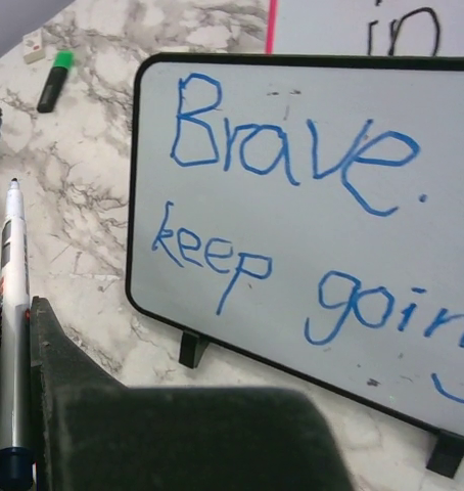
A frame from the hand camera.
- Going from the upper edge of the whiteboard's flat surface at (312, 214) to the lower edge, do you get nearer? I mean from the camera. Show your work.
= Normal (right, down, forward): (-0.35, 0.39, -0.85)
Result: no
